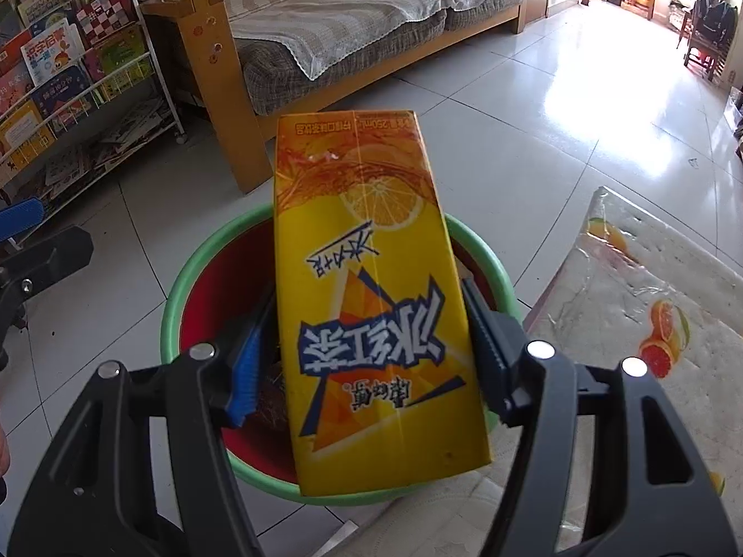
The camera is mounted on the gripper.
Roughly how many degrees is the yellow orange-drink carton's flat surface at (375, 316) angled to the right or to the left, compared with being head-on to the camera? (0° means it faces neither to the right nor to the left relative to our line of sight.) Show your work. Normal (right, down, forward): [0.05, -0.34, -0.94]
Result: right by 3°
